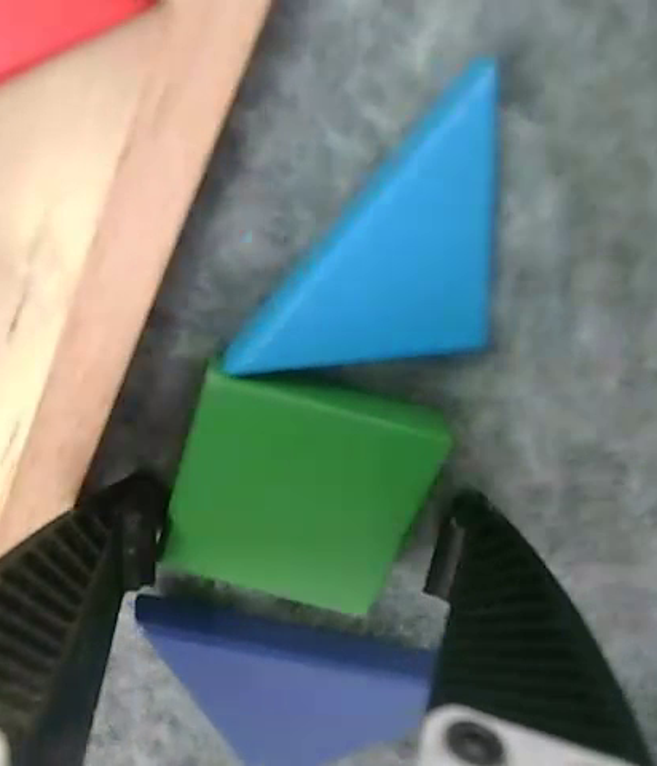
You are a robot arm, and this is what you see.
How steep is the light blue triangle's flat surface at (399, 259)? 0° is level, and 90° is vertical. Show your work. Normal (right, down, forward): (0.12, 0.45, -0.88)
Up: (0.14, 0.46, -0.88)
Result: 1 deg
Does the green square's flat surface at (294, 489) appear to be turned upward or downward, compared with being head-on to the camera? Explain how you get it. Normal (right, down, forward): (0.09, 0.45, -0.89)
Result: down
